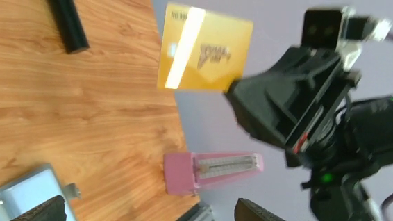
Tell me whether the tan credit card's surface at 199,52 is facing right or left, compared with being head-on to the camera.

right

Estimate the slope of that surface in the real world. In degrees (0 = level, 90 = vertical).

39 degrees

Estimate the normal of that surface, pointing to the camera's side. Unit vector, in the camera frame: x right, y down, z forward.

[0.65, 0.26, -0.71]

